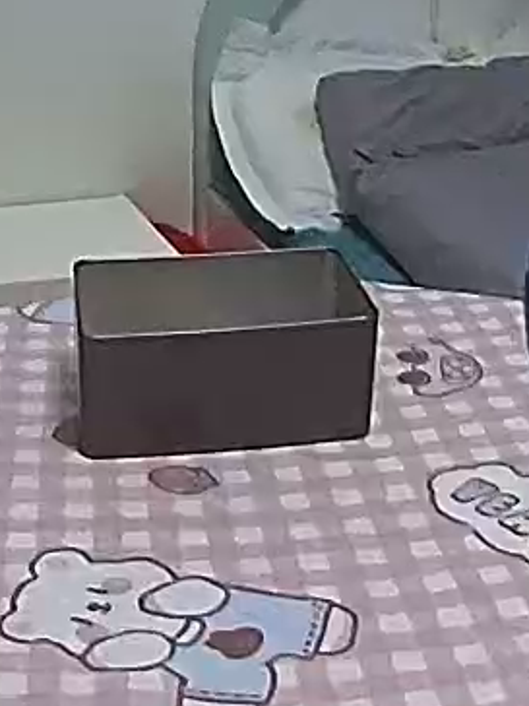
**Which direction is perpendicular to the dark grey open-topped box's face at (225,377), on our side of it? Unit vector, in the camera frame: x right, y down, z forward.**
x=0.19, y=0.44, z=-0.88

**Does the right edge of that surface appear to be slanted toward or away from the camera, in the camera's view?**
Away from the camera

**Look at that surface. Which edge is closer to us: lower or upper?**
The upper edge

